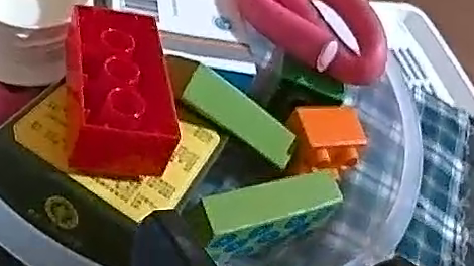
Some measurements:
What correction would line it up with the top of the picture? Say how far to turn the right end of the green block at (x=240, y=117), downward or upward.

Turn it upward by 36°

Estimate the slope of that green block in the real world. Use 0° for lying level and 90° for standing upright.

28°

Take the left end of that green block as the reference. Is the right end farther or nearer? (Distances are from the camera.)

Farther

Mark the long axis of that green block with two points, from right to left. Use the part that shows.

(x=292, y=155) and (x=187, y=79)

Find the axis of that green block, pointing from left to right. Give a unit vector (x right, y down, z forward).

[0.67, 0.46, 0.59]

